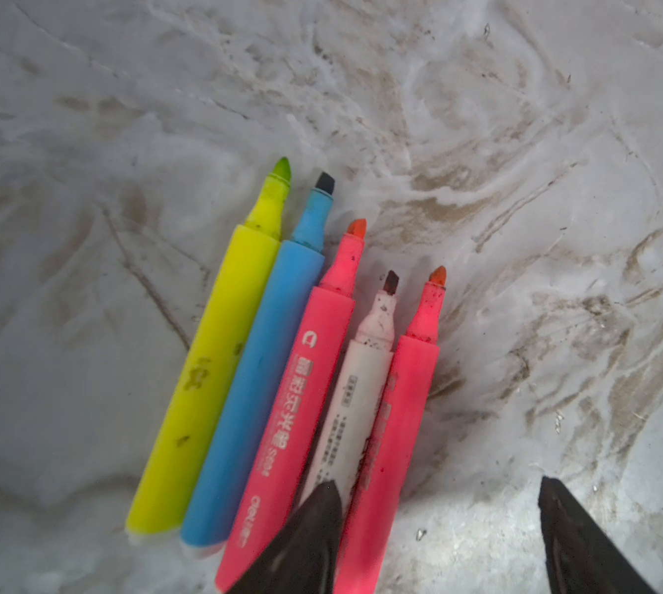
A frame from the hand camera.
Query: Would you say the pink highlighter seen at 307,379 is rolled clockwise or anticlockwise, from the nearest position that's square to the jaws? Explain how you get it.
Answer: Ends: upper 360,217; lower 238,593
Axis, lower to upper (right, down, forward): x=0.32, y=-0.95, z=0.03
Fingers: x=0.27, y=-0.41, z=0.87
Result: Clockwise.
